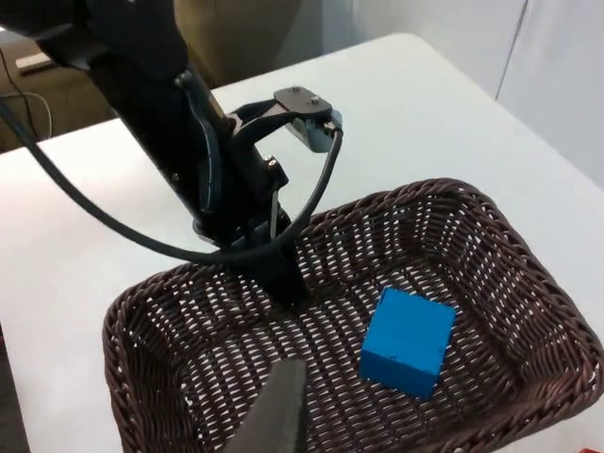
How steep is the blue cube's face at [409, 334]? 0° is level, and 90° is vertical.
1 degree

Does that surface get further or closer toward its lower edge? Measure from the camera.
Closer

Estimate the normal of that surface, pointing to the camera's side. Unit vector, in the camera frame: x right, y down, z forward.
x=0.00, y=-0.67, z=-0.75

